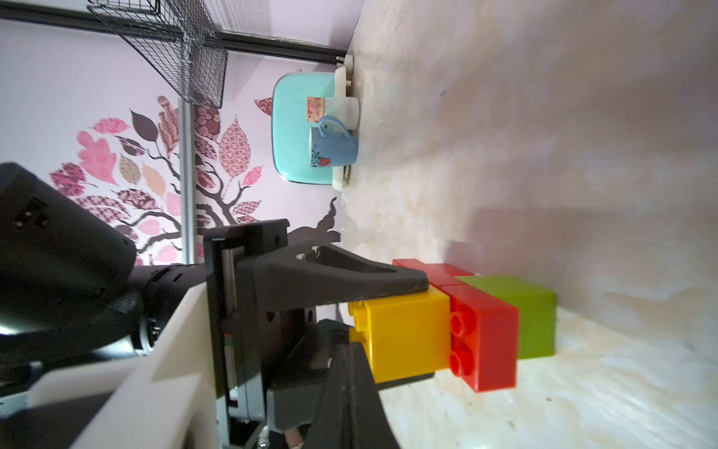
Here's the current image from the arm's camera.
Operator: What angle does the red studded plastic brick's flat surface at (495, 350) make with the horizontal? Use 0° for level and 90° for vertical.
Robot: 85 degrees
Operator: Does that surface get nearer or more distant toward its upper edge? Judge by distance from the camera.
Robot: nearer
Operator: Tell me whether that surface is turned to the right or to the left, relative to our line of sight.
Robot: right
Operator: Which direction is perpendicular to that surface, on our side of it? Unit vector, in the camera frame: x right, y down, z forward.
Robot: (0.14, 0.10, -0.98)
